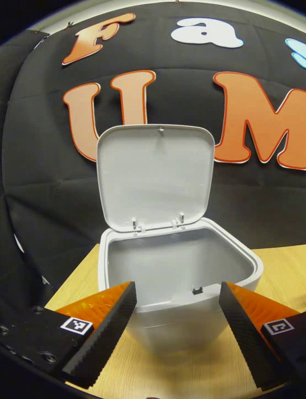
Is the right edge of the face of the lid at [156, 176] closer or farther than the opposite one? Farther
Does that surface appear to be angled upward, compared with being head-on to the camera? No
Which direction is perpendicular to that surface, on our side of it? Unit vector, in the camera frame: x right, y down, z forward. x=0.22, y=0.41, z=-0.89
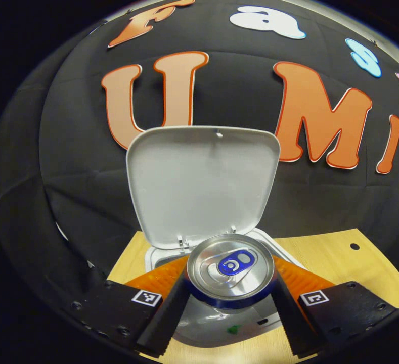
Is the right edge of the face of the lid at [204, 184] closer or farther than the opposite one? Farther
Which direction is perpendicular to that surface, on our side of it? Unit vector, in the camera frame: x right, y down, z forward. x=0.28, y=0.47, z=-0.84
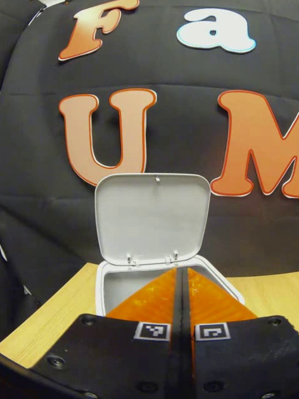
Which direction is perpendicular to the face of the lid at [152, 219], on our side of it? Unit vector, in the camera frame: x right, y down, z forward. x=0.18, y=0.39, z=-0.90
